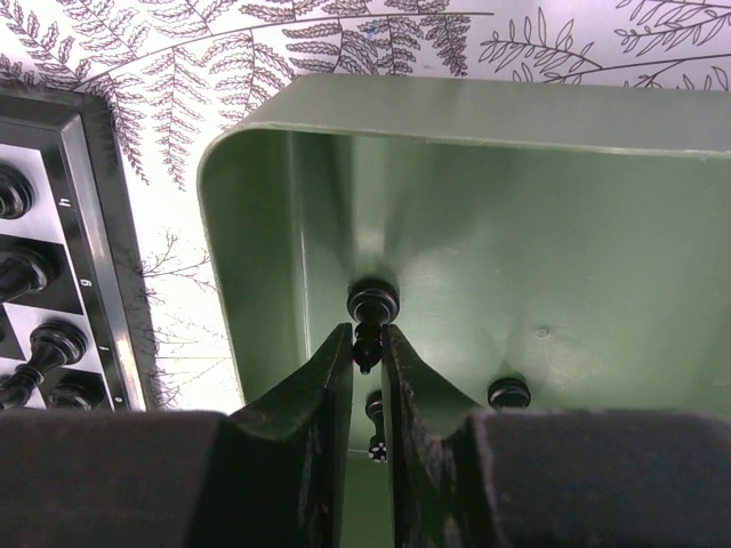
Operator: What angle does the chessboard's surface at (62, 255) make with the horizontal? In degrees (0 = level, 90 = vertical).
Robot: 1 degree
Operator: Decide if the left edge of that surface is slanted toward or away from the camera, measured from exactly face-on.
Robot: away from the camera
